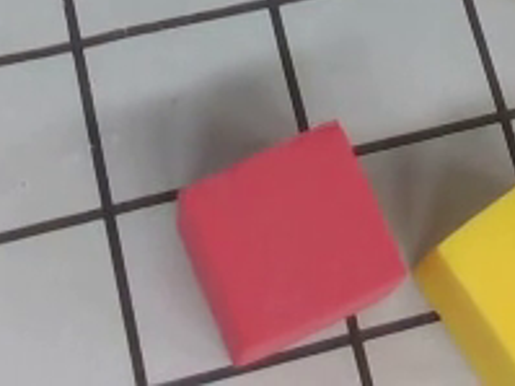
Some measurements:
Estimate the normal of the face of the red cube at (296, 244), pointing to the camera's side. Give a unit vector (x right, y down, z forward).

[0.10, -0.15, -0.98]

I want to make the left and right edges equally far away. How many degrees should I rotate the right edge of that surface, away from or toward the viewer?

turn it toward the viewer by 7 degrees

